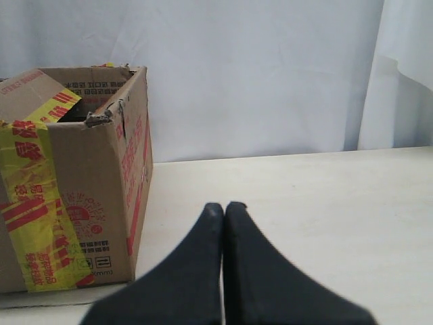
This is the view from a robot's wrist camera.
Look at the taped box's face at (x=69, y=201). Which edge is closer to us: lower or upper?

Upper

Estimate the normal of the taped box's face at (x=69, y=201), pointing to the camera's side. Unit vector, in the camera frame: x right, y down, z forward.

(0.16, 0.45, -0.88)

